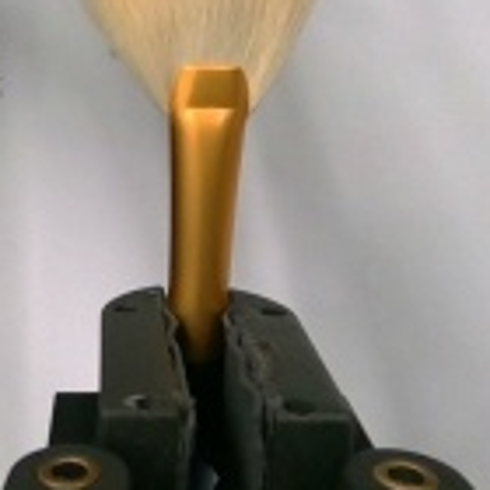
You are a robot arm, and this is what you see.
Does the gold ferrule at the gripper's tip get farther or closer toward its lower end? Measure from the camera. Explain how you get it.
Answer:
Ends: lower (199, 359); upper (207, 68)
Axis, upper to lower (right, down, forward): [-0.04, 0.94, 0.33]
Result: farther
